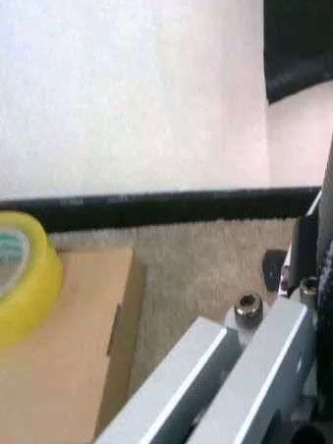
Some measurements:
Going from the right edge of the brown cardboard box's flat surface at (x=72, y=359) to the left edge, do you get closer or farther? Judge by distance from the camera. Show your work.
Normal (right, down, forward): x=-0.16, y=-0.66, z=-0.73
Result: farther

